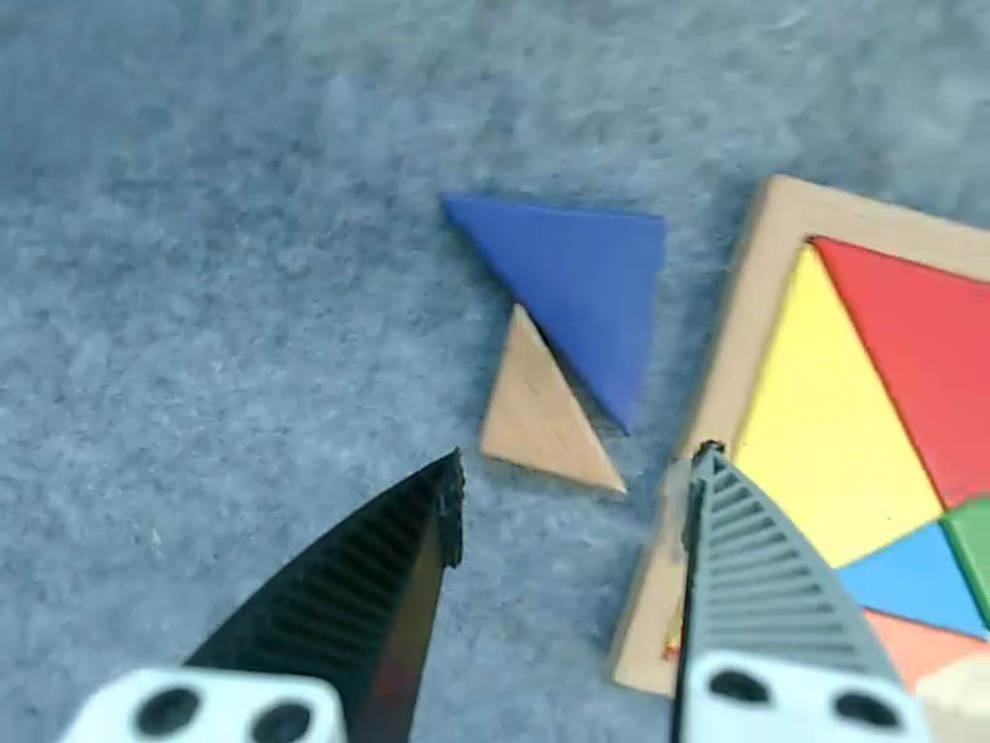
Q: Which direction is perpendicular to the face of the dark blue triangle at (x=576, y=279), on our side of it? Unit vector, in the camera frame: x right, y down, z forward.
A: (0.04, 0.19, -0.98)
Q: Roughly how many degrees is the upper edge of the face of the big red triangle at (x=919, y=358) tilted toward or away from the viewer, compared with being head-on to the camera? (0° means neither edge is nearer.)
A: toward by 12 deg
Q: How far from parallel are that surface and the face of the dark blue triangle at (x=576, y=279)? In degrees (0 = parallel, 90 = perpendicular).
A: 0 deg
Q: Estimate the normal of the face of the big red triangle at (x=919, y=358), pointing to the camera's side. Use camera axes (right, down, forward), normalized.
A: (0.03, 0.19, -0.98)
